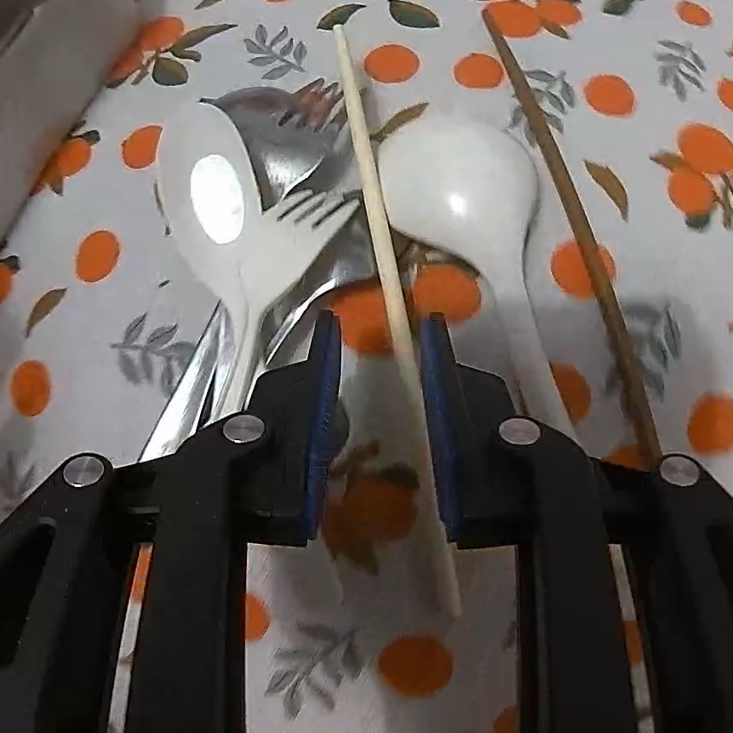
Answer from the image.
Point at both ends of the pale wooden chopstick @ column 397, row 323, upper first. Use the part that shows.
column 340, row 24 and column 454, row 617
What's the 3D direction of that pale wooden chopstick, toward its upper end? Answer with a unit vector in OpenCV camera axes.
x=-0.17, y=-0.98, z=0.09
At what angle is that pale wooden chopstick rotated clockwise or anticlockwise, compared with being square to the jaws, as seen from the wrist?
13 degrees anticlockwise
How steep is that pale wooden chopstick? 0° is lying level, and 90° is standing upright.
7 degrees
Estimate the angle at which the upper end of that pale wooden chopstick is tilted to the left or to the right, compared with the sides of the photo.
11 degrees left
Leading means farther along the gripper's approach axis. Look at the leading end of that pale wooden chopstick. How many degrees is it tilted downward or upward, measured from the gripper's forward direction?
52 degrees up
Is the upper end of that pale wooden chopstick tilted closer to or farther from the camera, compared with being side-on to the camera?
farther
